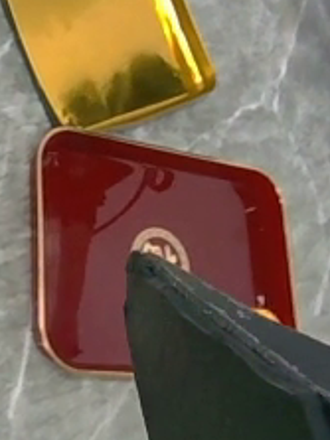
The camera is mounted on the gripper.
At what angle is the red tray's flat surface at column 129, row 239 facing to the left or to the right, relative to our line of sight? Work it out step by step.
Normal (right, down, forward): x=0.68, y=-0.20, z=-0.70
Result: To the right by 42 degrees.

